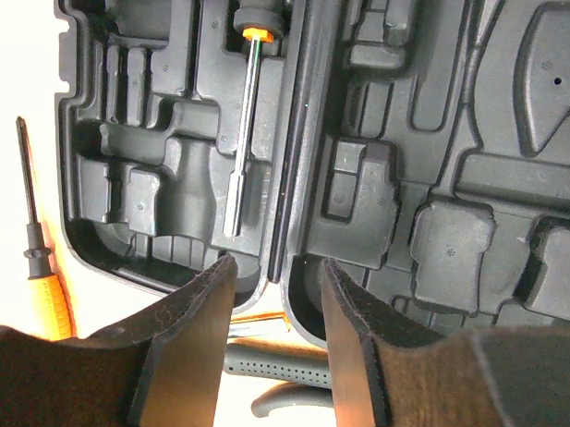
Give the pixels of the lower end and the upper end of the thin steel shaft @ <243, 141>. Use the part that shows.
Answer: <230, 236> and <257, 37>
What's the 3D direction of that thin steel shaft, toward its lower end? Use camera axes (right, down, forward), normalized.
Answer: x=-0.16, y=0.96, z=0.21
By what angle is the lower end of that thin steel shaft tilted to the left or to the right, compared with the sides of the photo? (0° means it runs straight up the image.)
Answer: 8 deg left
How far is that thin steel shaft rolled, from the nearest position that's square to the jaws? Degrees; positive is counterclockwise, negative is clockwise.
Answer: -12
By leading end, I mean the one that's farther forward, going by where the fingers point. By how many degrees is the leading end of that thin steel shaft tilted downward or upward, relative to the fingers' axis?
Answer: 53 deg up
